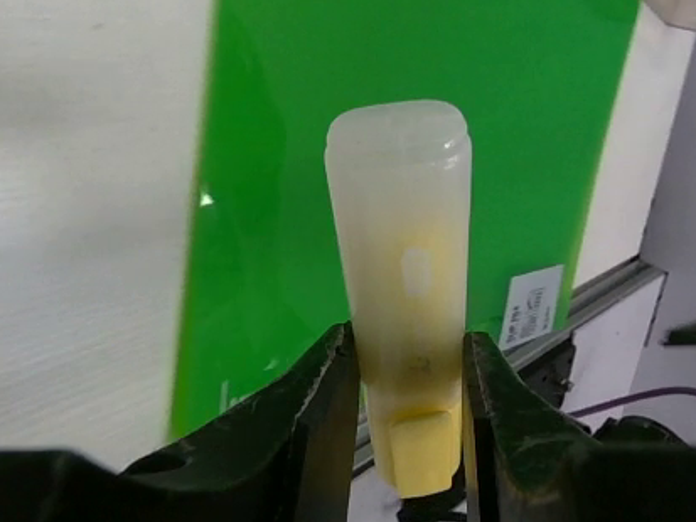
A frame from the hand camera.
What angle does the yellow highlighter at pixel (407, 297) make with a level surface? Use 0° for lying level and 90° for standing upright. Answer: 5 degrees.
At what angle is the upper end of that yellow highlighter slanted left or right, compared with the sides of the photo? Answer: Left by 4 degrees.
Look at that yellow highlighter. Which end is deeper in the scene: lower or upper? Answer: Lower.
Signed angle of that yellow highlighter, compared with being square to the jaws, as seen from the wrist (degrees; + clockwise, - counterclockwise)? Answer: -1
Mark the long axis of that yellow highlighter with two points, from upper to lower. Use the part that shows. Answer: (395, 102) and (419, 496)
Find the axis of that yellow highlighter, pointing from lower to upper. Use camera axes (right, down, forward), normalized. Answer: (-0.10, -0.75, -0.66)
